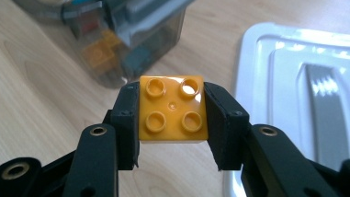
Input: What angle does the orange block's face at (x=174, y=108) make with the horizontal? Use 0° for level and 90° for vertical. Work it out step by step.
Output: Normal (right, down, forward): (0.08, -0.26, -0.96)
Up: (0.00, -0.49, -0.87)
Result: 15 deg
